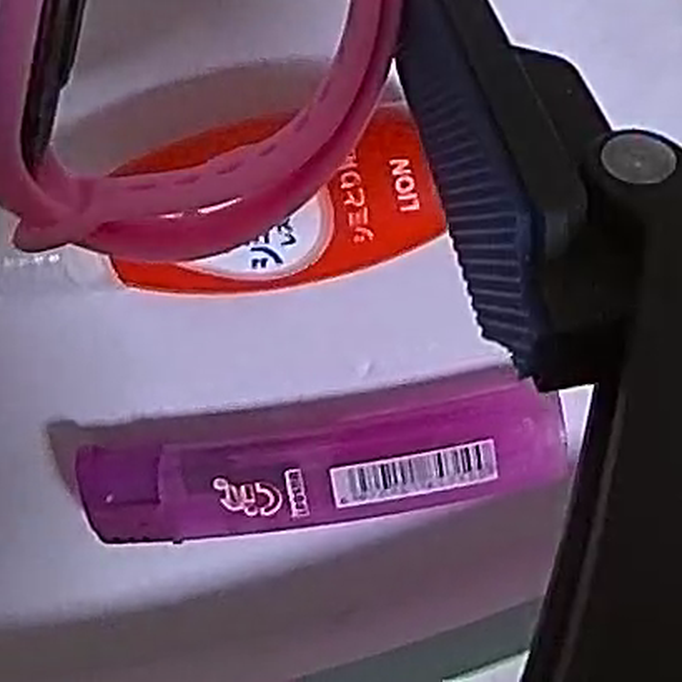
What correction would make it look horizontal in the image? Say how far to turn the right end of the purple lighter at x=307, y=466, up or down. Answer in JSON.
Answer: {"turn": "down", "degrees": 9}
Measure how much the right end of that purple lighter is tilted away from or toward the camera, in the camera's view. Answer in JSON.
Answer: {"direction": "toward", "degrees": 7}
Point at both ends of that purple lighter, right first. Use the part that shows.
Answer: x=560, y=412 and x=50, y=490
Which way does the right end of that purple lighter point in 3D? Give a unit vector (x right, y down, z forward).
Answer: (0.98, -0.18, -0.06)
